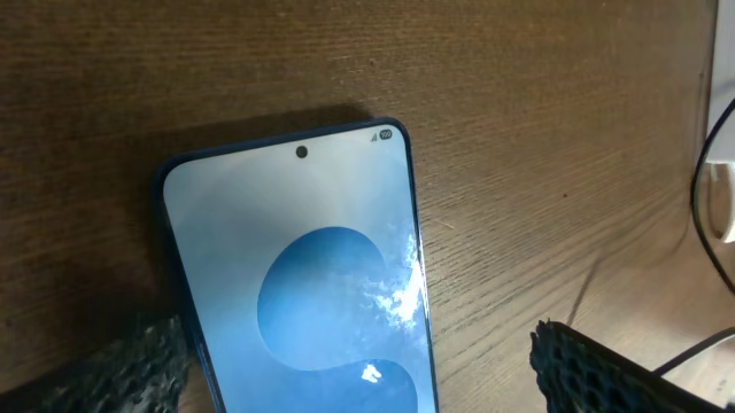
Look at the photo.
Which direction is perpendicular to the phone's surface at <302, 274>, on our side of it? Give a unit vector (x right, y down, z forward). x=0.50, y=0.12, z=-0.86
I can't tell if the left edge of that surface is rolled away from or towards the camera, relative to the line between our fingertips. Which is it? towards the camera
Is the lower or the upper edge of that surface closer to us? the upper edge
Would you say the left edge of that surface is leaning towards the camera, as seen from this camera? yes
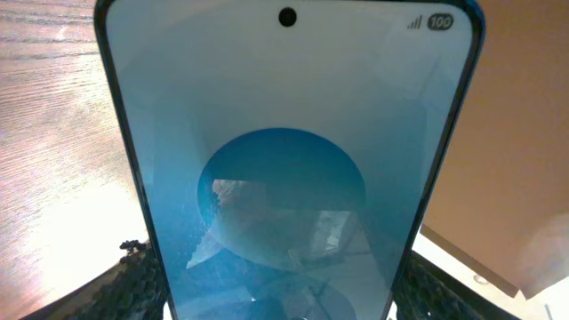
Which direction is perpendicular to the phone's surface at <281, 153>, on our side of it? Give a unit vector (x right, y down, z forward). x=-0.02, y=0.45, z=-0.89
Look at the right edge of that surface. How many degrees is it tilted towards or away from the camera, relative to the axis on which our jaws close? towards the camera by 1 deg
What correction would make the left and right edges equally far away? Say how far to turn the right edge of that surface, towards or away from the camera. turn it away from the camera by 2 deg
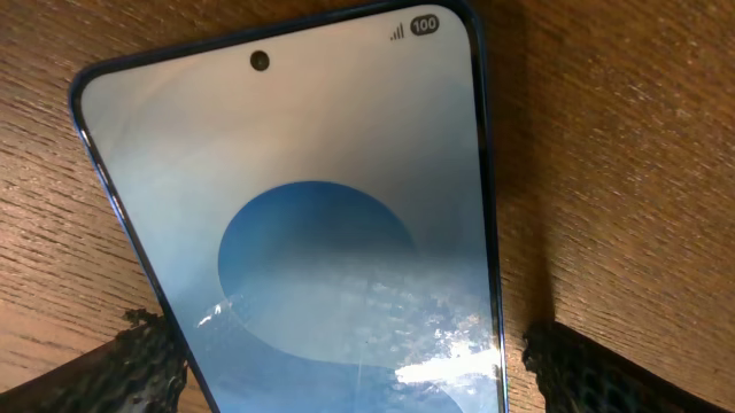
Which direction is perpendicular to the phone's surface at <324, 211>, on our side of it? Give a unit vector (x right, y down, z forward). x=0.01, y=0.35, z=-0.94
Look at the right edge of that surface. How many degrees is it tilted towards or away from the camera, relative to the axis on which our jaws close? away from the camera by 1 deg
